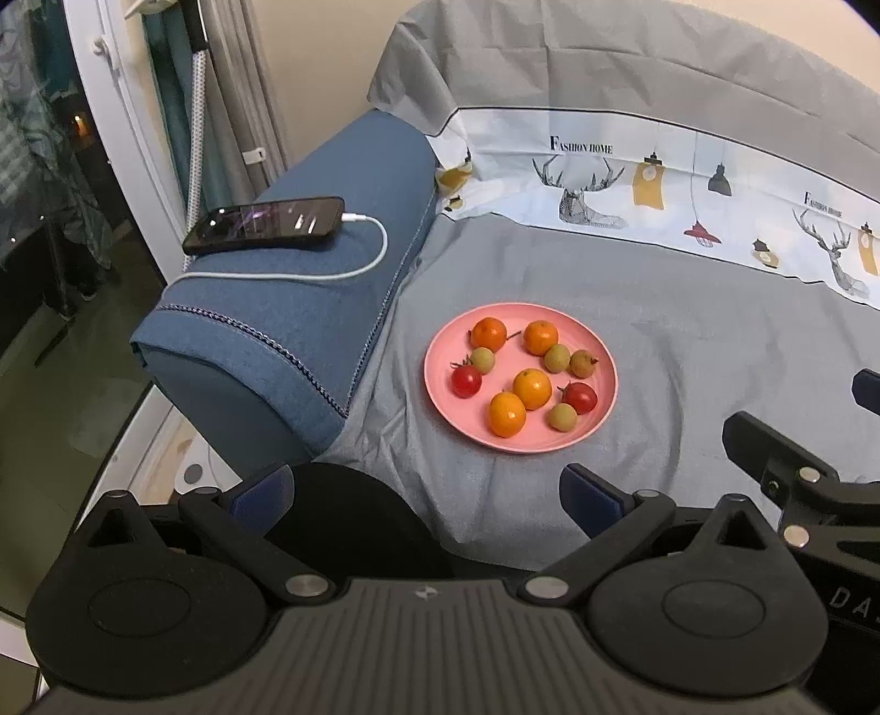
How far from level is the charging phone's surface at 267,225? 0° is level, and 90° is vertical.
7 degrees

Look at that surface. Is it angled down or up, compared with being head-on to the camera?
Up

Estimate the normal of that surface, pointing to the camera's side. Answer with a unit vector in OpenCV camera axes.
(0.04, -0.64, -0.77)

